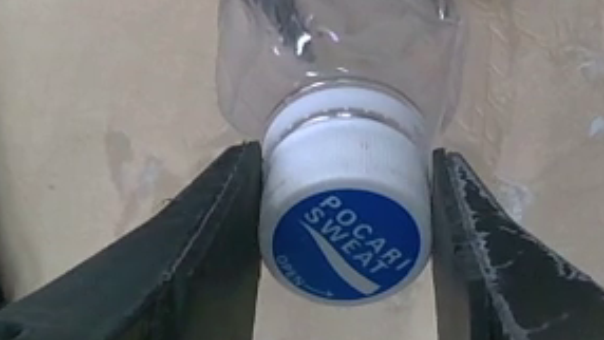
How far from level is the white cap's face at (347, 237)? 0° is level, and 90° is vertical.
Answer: 56 degrees
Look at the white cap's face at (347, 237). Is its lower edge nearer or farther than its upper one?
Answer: Farther
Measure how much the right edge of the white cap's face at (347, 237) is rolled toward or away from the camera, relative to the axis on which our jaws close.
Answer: Away by 2 degrees
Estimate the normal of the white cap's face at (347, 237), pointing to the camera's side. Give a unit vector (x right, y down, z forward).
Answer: [-0.04, 0.54, -0.84]
